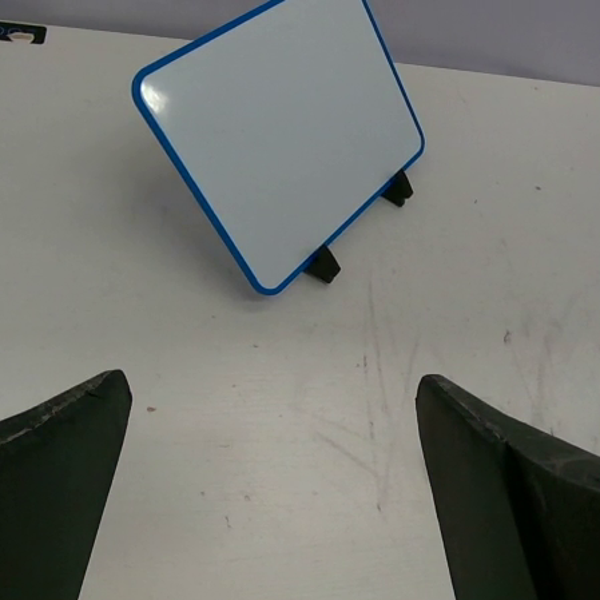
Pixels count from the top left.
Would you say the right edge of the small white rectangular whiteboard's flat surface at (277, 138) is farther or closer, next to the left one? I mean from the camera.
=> farther
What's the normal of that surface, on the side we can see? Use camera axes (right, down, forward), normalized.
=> (0.63, -0.01, -0.77)
